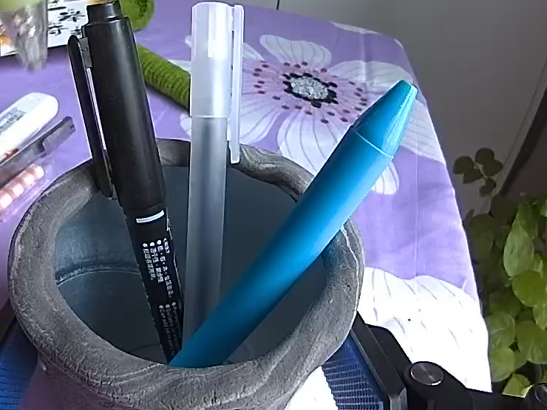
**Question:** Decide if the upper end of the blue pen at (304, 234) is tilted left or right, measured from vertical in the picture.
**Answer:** right

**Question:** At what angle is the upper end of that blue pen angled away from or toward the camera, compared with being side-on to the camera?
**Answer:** toward by 19°

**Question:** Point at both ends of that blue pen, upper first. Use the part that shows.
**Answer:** (410, 84) and (184, 375)

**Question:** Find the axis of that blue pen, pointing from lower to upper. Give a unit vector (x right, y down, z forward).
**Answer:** (0.57, -0.78, -0.27)

